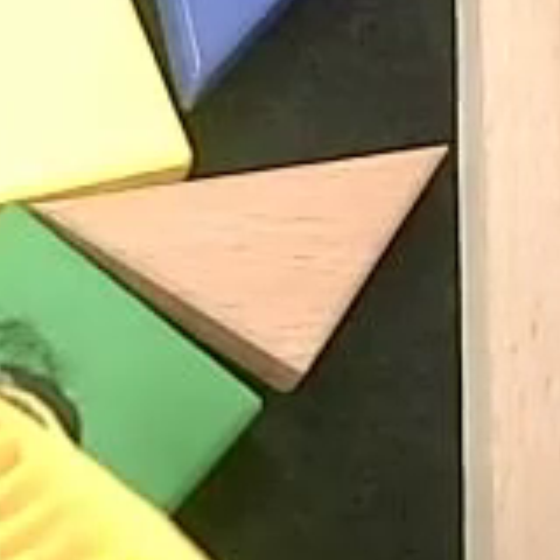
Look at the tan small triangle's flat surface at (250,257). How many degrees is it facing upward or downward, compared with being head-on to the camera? 26° up.
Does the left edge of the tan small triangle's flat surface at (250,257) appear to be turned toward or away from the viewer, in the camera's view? Toward.
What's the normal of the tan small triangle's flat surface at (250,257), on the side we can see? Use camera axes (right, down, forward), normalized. (0.34, -0.40, -0.85)
